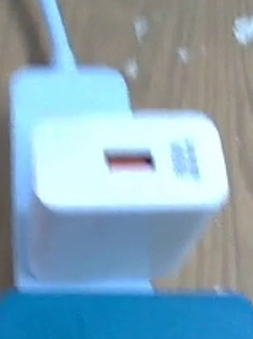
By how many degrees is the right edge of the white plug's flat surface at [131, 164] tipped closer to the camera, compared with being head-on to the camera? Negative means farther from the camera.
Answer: -11
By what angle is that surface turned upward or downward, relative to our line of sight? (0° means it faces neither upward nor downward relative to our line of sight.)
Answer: upward by 32 degrees
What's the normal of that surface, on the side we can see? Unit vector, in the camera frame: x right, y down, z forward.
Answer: (0.16, -0.52, -0.84)
